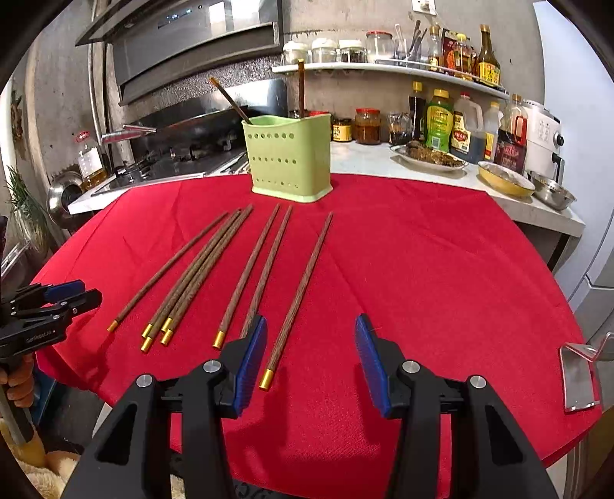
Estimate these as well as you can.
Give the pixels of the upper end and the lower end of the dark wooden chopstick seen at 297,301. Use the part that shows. 331,212 and 262,389
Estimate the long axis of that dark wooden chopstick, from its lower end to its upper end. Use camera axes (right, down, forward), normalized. [0.26, -0.59, 0.77]
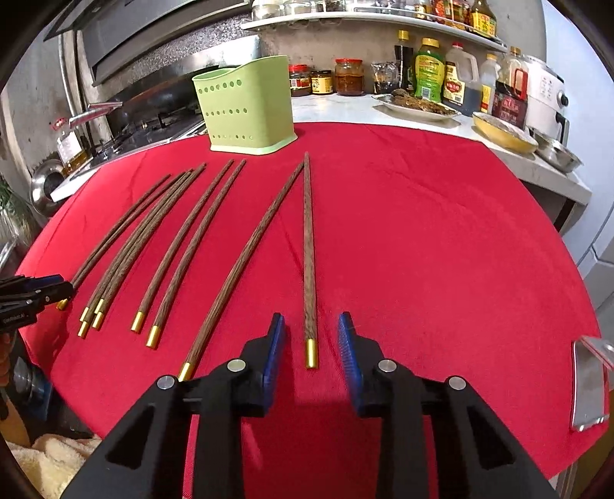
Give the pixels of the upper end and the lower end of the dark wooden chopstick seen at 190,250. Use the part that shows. 244,159 and 150,347
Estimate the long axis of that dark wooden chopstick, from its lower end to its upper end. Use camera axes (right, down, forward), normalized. [0.08, -0.73, 0.68]
